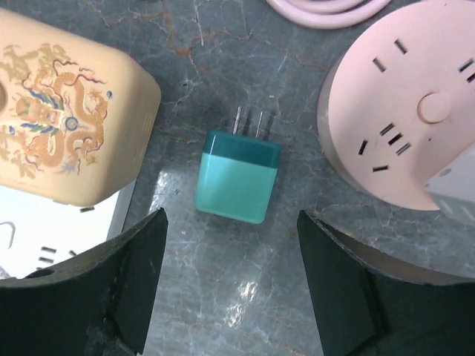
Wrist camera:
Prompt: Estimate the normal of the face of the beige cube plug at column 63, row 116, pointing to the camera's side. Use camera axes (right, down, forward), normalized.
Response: x=0.12, y=0.15, z=-0.98

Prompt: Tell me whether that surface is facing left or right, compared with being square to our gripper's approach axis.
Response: right

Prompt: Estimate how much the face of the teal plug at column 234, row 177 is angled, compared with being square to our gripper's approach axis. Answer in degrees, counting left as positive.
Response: 6

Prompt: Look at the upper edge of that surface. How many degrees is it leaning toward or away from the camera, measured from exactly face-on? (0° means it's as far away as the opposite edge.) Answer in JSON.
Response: {"direction": "toward", "degrees": 7}

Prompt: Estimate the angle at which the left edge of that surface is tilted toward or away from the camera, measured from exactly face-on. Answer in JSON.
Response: {"direction": "away", "degrees": 4}

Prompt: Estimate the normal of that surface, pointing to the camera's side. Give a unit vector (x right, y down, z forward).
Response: x=-0.06, y=0.13, z=-0.99

